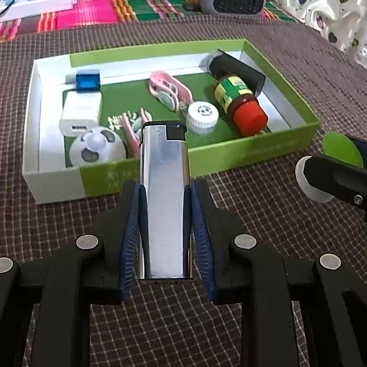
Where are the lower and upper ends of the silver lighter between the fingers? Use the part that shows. x=167, y=282 and x=163, y=121
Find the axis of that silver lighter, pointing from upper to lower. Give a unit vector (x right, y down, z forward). [0.06, 0.93, -0.36]
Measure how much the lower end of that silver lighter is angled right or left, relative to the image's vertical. 2 degrees right
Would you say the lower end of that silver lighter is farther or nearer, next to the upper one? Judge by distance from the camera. nearer
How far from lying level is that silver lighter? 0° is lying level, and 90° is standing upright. 11 degrees
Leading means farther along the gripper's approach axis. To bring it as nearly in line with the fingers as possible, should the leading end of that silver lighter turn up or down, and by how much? turn it 39 degrees down
